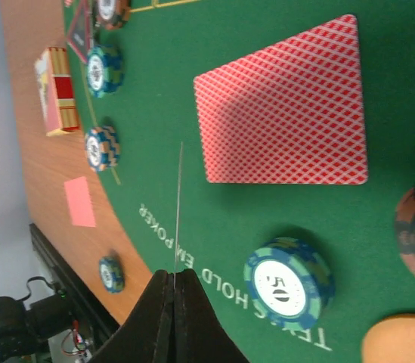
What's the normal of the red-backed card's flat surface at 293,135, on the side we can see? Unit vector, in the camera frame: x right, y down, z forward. x=-0.72, y=0.18, z=-0.67
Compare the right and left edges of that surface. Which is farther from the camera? Left.
